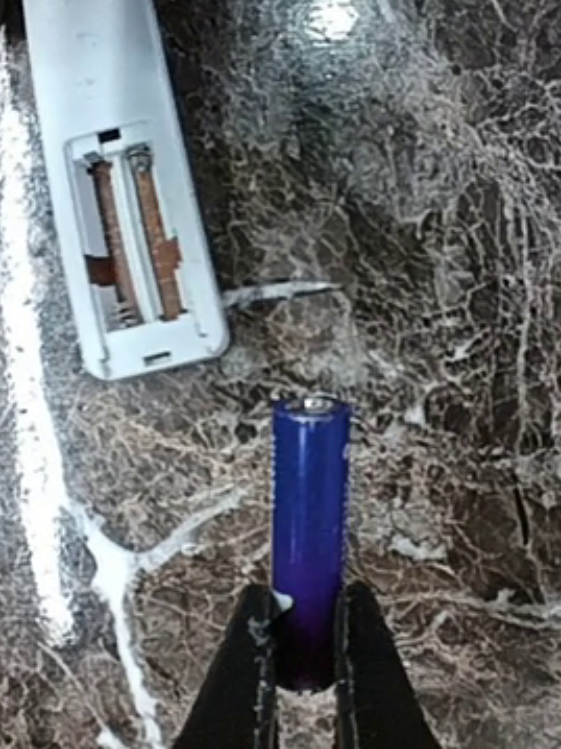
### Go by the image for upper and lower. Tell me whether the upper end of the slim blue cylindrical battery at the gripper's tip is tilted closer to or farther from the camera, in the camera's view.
closer to the camera

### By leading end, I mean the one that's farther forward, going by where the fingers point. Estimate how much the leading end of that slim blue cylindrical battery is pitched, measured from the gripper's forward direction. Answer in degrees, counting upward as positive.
66

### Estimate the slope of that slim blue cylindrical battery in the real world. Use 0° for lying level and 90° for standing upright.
9 degrees

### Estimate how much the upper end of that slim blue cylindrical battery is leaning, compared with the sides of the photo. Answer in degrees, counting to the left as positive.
-1

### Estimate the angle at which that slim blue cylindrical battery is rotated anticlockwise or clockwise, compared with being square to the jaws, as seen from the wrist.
clockwise by 1 degree

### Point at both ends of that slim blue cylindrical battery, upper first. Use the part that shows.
x=313, y=397 and x=307, y=689

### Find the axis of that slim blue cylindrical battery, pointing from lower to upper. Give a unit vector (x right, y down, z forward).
(0.01, -0.98, -0.20)

